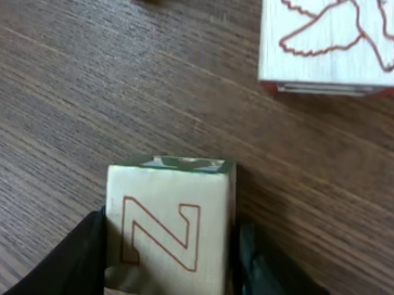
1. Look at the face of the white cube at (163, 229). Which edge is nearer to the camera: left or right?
right
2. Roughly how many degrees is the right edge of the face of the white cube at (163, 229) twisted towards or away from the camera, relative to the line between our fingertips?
towards by 11°
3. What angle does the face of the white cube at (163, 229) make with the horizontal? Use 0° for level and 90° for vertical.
7°
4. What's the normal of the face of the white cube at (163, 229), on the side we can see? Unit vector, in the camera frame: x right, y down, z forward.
(-0.12, 0.06, -0.99)
